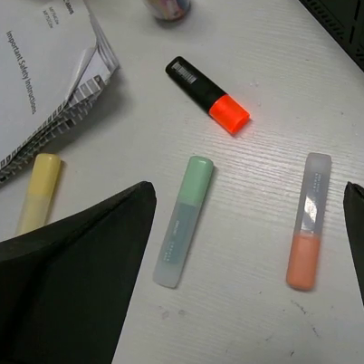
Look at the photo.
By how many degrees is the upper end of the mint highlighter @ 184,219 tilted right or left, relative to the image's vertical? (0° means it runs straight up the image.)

Right by 19 deg.

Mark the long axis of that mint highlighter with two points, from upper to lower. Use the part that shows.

205,158 and 162,285

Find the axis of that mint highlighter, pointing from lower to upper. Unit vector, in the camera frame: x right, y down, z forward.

[0.31, -0.95, 0.02]

